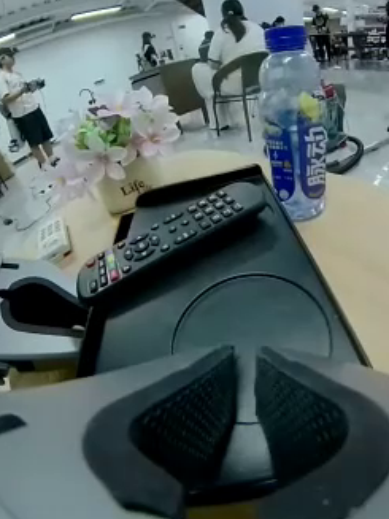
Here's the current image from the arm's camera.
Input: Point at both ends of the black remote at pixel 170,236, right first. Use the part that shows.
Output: 259,187 and 75,292
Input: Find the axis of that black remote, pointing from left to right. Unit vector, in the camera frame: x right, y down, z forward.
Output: x=0.85, y=-0.51, z=0.07
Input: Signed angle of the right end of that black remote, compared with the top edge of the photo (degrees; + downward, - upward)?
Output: -30
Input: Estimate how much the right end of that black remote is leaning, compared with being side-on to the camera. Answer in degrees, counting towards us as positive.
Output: -2
